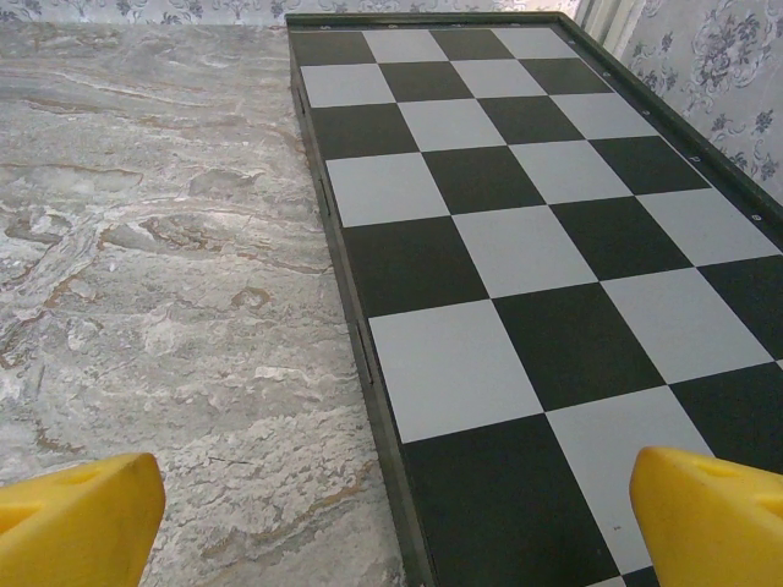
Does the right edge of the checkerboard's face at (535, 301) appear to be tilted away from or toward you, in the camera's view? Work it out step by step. Normal (right, down, forward): [0.08, -0.63, -0.77]
Result: away
